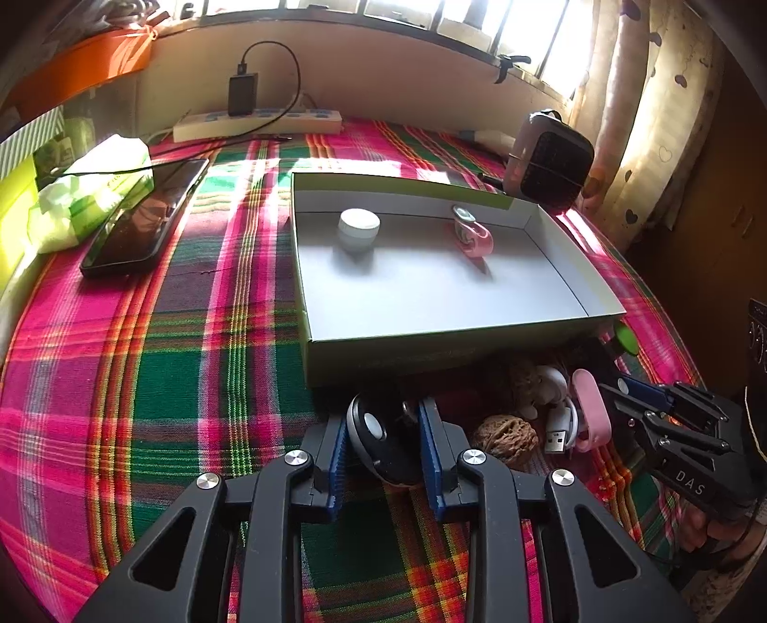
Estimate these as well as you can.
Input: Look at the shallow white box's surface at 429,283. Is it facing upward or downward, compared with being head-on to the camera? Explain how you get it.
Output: Normal (right, down, forward): x=0.23, y=-0.62, z=-0.75
Result: upward
